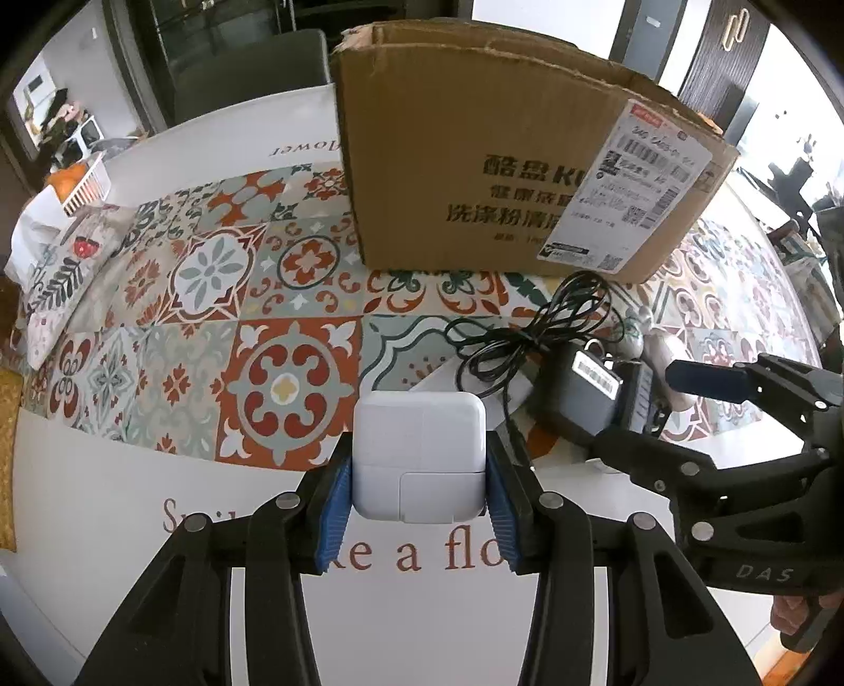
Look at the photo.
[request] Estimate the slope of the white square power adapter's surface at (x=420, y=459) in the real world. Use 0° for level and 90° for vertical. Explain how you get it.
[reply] Normal (right, down, forward): (0.01, -0.28, -0.96)
Up: (0.03, -0.44, -0.90)
Result: 10°
